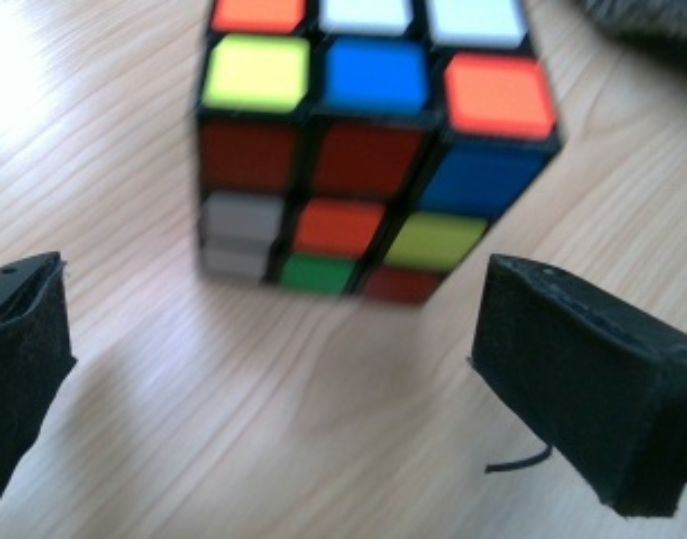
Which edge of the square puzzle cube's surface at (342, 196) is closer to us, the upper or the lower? upper
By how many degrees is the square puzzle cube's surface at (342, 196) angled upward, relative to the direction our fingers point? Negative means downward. -43
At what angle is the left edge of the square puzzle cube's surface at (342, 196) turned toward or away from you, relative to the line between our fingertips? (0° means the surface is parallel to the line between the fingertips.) away by 9°
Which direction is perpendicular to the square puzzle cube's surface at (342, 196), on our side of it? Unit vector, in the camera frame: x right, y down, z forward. [-0.03, 0.86, -0.51]
